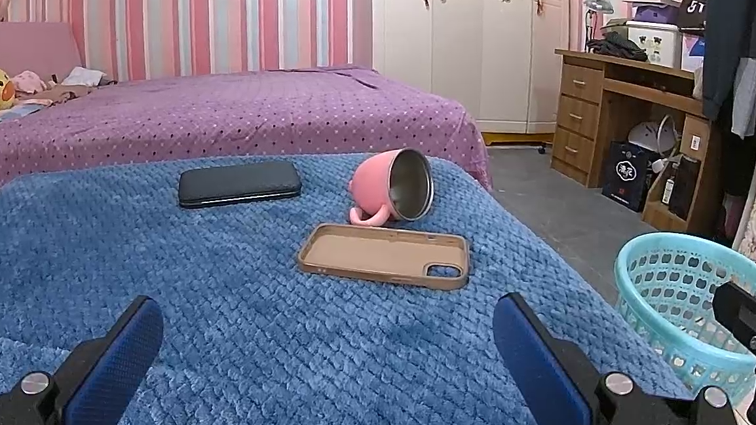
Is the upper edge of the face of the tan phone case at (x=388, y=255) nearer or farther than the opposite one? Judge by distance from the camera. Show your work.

Normal (right, down, forward): x=0.02, y=-0.89, z=-0.45
Result: Farther

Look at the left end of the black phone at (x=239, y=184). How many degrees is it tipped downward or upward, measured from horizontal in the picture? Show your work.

Ends: left (x=177, y=190); right (x=300, y=177)
Result: Down by 6°

